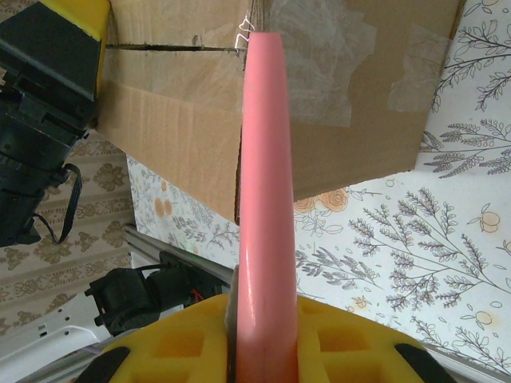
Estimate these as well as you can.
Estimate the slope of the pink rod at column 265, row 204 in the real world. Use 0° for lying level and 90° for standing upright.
15°
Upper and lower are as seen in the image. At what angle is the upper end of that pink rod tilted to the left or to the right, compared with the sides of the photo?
1° to the left
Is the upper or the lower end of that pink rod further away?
the upper end
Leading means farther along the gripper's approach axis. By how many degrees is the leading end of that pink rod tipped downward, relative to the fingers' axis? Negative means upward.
-56
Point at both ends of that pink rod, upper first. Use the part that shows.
column 263, row 32 and column 267, row 382
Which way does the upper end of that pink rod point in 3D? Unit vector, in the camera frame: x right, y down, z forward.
(-0.01, -0.99, 0.15)
